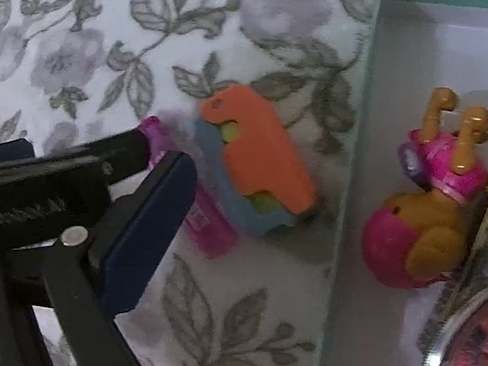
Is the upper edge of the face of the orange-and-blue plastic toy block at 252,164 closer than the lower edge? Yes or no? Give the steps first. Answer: Normal (right, down, forward): [-0.34, -0.14, -0.93]
Result: no
